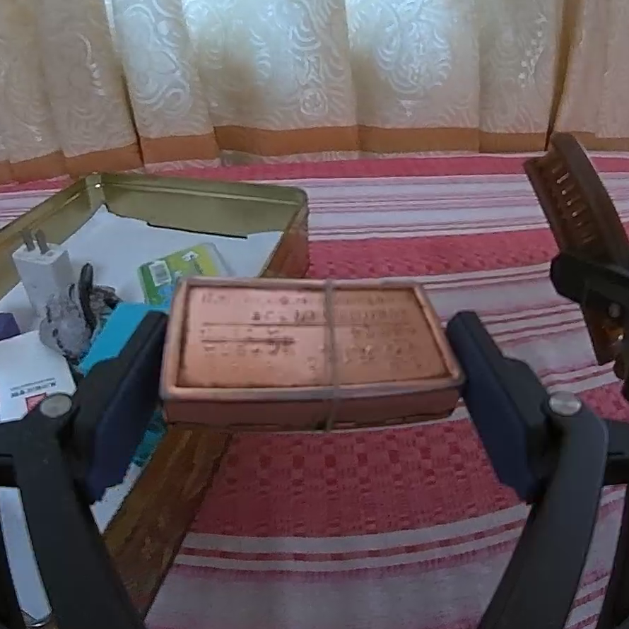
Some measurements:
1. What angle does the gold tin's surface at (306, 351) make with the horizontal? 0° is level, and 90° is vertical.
9 degrees
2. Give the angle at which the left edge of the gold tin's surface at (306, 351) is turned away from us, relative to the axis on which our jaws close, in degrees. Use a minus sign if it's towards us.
-5
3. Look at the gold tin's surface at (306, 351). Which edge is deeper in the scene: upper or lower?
upper
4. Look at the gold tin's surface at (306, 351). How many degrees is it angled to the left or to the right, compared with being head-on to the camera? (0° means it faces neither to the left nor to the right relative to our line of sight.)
right by 7 degrees
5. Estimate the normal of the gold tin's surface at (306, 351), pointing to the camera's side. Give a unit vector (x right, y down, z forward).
x=0.10, y=-0.67, z=-0.74
